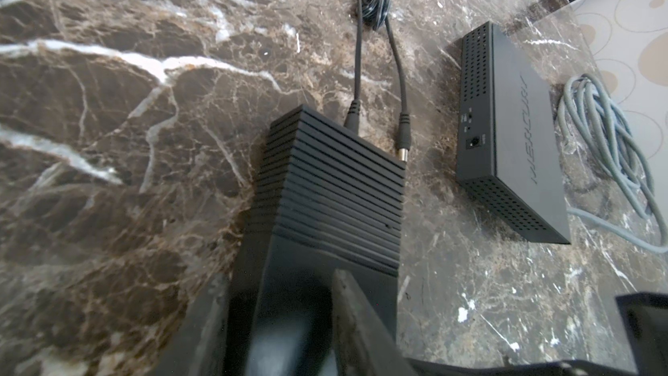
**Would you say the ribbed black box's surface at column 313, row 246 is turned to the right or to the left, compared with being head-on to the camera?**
To the right.

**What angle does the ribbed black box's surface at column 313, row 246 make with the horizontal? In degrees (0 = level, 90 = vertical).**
2 degrees.

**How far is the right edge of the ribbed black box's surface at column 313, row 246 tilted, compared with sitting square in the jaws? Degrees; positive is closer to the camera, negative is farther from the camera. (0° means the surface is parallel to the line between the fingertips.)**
-28

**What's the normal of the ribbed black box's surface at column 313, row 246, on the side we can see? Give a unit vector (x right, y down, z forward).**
[0.63, -0.10, -0.77]

